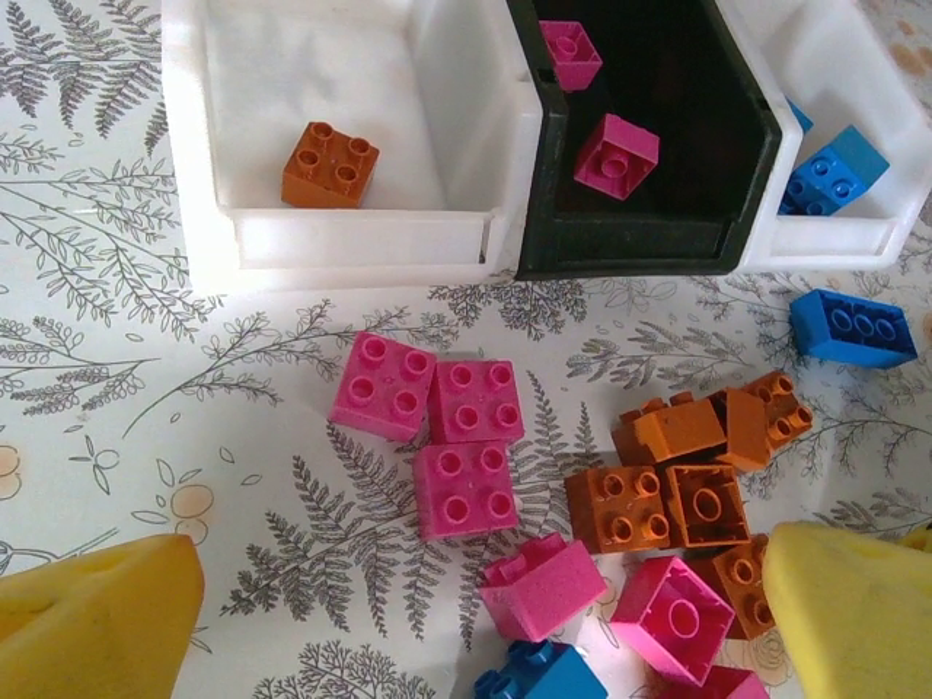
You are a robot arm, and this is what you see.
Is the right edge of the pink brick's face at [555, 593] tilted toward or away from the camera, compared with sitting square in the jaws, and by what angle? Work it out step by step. Normal (right, down, forward): [0.28, -0.41, -0.87]
Line between the fingertips: [1.00, -0.02, -0.02]
Result: 18 deg away from the camera
